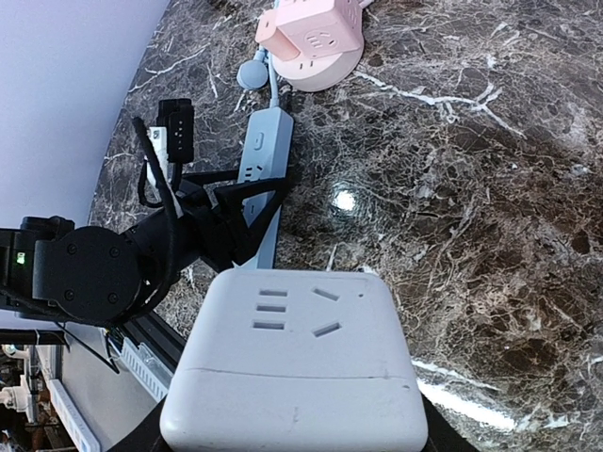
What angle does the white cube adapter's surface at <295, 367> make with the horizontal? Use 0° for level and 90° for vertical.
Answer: 57 degrees
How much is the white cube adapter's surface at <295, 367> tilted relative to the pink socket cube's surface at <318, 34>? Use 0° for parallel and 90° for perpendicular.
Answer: 38 degrees
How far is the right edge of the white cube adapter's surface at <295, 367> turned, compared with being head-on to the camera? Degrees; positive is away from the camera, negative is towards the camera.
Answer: 0
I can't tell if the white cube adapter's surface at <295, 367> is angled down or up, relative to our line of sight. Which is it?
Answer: up
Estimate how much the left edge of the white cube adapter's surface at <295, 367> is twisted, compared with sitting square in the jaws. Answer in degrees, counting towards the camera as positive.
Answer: 0
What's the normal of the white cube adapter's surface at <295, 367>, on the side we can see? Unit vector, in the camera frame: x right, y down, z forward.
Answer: [0.01, -0.87, -0.50]
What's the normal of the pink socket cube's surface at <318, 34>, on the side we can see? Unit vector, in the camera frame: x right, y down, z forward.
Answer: [-0.12, 0.98, -0.13]
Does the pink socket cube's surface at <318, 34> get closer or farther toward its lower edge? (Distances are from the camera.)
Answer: farther
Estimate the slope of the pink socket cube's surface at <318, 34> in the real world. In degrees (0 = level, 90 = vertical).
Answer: 89 degrees
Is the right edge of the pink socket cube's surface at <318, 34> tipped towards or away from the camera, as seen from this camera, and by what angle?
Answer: 8 degrees towards
